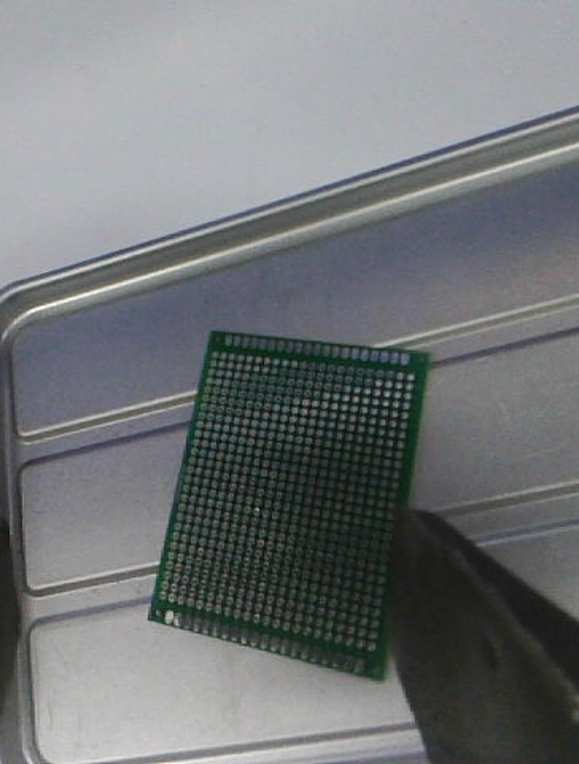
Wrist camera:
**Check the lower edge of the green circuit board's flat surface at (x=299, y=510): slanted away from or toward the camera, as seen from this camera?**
toward

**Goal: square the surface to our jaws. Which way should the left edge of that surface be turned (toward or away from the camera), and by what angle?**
turn it 17° toward the camera

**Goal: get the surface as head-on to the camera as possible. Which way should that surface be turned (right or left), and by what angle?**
turn it 11° right

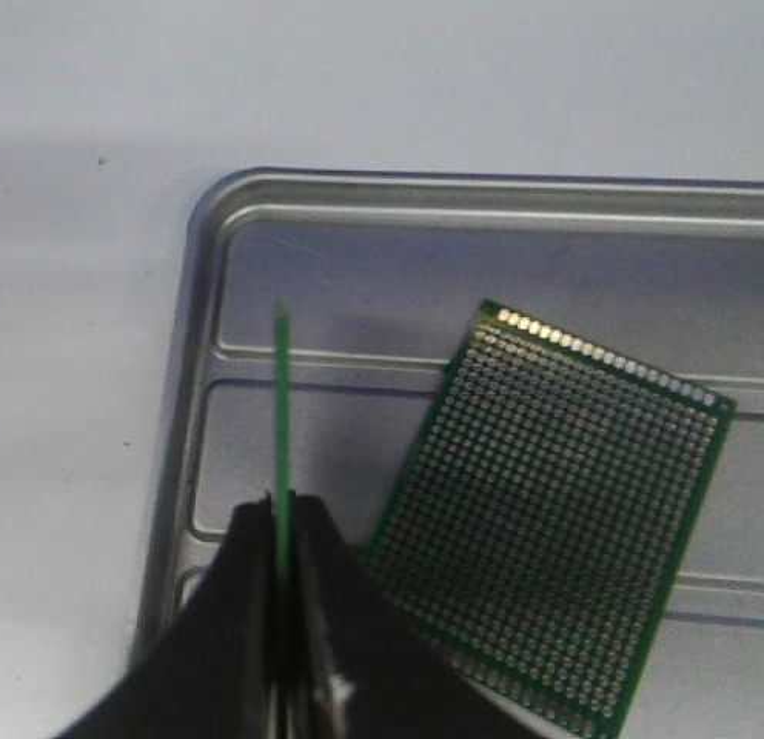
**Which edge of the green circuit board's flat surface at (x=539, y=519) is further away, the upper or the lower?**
upper

